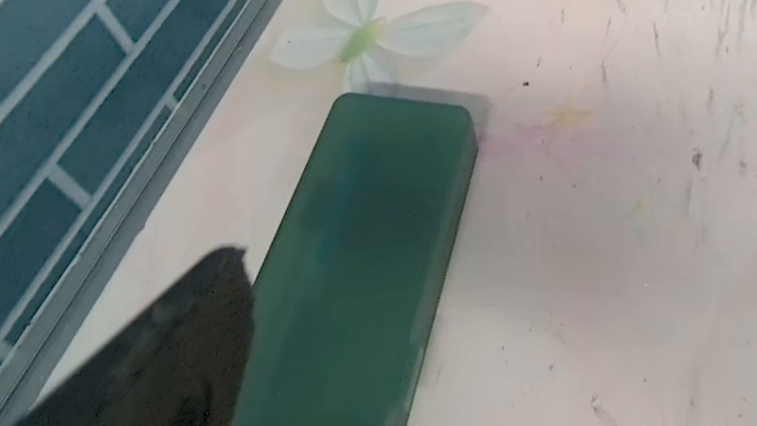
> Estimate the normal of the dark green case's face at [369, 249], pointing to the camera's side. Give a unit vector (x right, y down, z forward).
[-0.23, -0.38, -0.90]
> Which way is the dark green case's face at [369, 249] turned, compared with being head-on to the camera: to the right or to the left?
left
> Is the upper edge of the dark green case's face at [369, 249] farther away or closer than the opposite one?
farther away
